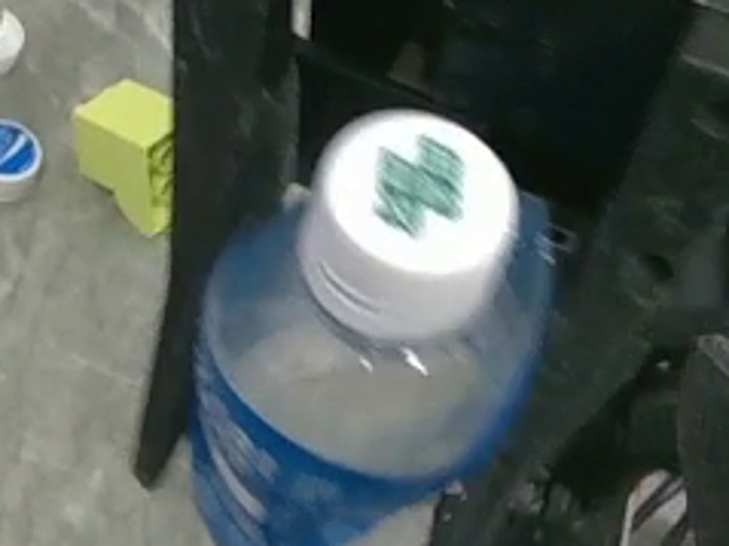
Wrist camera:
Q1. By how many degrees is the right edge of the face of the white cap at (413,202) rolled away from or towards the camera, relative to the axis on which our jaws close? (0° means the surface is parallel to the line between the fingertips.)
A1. Away from the camera by 9°.

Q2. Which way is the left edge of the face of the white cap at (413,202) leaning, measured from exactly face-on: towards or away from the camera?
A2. Towards the camera.

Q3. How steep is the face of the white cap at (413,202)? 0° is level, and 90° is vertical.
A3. 16°.

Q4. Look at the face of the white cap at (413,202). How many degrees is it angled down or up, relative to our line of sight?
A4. Up by 34°.

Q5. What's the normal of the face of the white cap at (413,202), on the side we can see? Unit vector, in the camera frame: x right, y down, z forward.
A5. x=0.15, y=-0.50, z=-0.85

